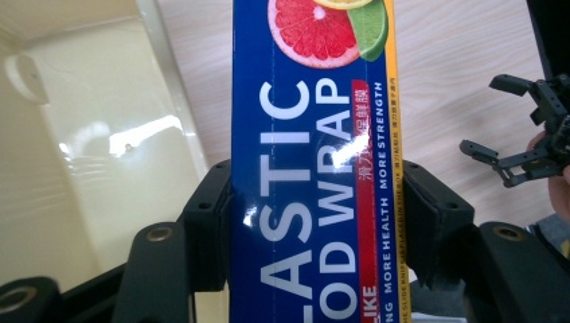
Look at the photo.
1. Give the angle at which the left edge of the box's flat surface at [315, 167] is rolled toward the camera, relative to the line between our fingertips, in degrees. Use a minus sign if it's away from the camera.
2
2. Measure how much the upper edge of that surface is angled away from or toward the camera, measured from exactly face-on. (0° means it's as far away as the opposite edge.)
away by 6°
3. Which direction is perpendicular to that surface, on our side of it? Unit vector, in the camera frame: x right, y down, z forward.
(0.03, -0.13, -0.99)
